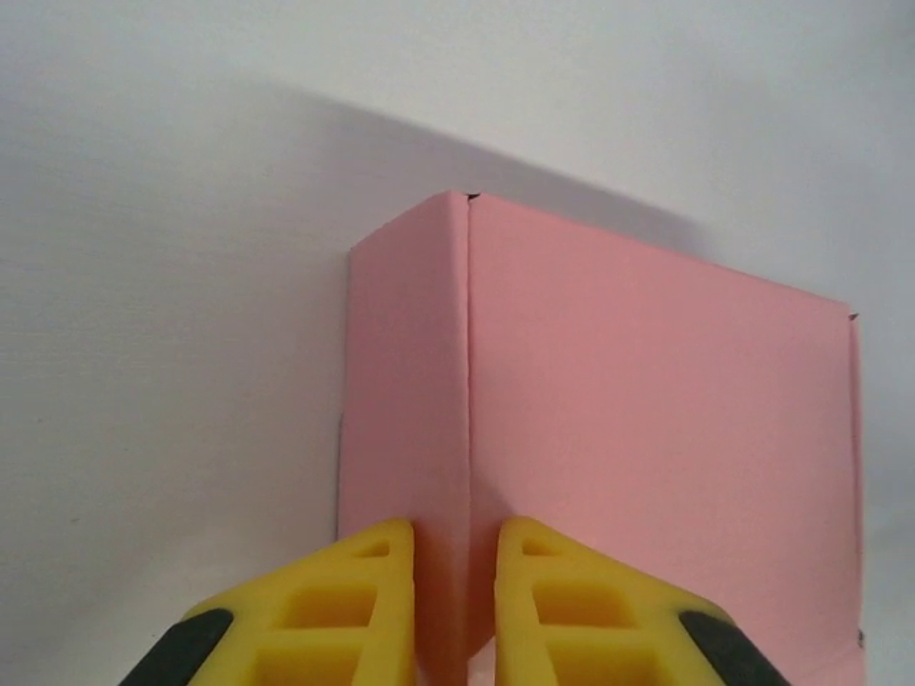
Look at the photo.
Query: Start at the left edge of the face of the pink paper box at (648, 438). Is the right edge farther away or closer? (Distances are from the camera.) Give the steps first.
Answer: Normal (right, down, forward): x=0.57, y=-0.08, z=-0.82
Result: farther away
